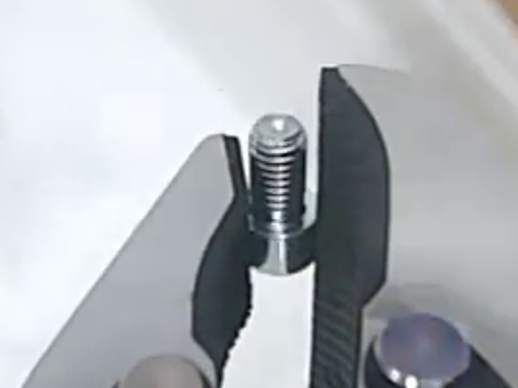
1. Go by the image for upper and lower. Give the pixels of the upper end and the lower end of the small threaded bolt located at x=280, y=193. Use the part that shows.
x=274, y=113 and x=285, y=274
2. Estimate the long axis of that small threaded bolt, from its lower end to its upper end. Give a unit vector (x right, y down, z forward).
(-0.07, -0.97, -0.23)
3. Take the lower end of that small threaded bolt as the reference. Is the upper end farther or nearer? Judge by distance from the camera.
nearer
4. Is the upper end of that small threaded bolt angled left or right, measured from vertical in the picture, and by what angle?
left by 4°
